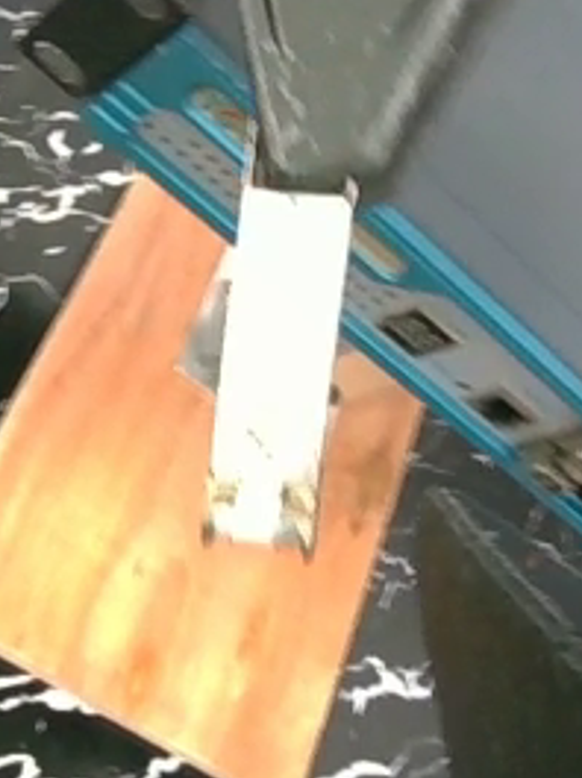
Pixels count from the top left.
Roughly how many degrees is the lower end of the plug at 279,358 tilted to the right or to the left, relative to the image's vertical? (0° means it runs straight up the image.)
7° left
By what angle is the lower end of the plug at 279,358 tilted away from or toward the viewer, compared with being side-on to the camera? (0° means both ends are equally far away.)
0°
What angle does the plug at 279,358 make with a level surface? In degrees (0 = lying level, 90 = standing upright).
20°
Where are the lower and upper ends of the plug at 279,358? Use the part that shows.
255,544 and 302,172
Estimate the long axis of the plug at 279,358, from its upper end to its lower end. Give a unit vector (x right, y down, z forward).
(-0.13, 0.99, 0.03)
